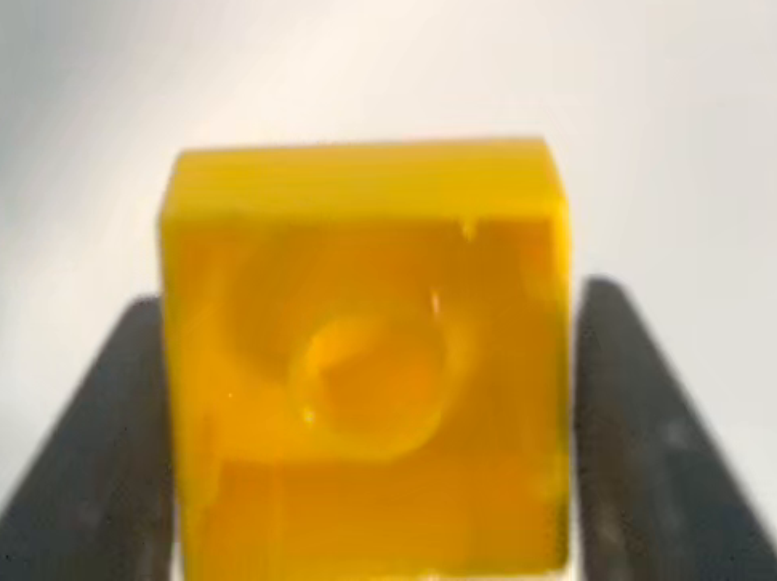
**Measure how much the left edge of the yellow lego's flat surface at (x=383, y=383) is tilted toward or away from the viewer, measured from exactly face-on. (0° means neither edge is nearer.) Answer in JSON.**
{"direction": "toward", "degrees": 4}

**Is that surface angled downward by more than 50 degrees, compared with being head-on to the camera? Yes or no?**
No.

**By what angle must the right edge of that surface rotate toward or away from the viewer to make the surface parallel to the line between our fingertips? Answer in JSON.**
{"turn": "toward", "degrees": 2}

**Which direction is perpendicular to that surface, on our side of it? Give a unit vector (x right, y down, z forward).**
(0.07, 0.47, -0.88)

